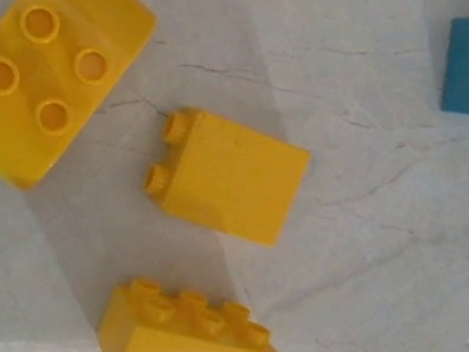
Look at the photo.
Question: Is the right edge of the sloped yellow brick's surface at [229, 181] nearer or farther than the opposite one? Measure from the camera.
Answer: Farther.

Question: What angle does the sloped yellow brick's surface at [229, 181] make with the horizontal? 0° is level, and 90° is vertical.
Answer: 1°.

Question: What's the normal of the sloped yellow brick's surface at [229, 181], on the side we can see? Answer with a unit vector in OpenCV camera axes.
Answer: [0.34, 0.19, -0.92]

